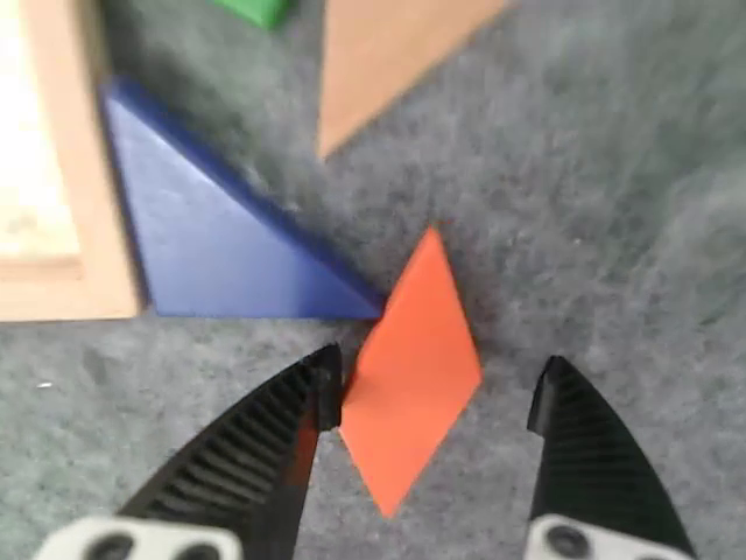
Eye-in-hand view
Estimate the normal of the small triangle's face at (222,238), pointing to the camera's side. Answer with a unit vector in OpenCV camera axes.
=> (0.00, 0.44, -0.90)
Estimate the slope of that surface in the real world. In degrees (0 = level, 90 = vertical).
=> 2 deg
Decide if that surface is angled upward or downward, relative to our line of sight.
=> Down
